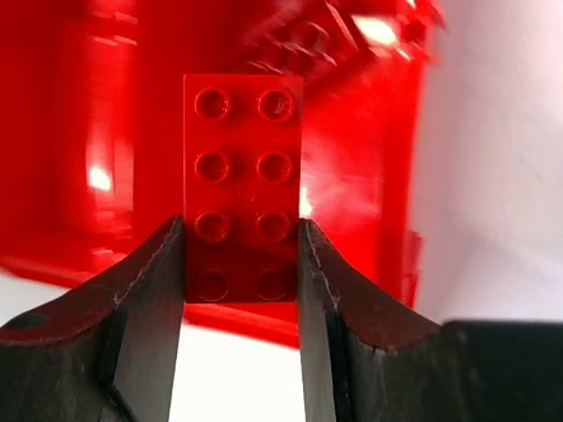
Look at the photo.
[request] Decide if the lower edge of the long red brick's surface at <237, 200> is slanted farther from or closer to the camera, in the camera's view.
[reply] farther from the camera
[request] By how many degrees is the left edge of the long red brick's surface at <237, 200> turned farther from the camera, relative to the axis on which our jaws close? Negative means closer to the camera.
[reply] -1
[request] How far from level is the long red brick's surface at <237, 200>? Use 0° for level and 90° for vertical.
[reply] 23 deg
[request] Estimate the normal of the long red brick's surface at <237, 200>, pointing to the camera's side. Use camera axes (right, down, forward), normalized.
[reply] (0.05, 0.16, -0.99)
